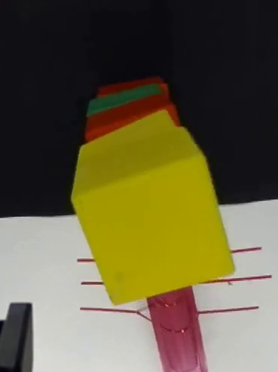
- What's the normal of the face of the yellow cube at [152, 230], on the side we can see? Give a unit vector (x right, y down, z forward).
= x=0.02, y=0.30, z=-0.95
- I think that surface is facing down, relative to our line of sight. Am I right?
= Yes
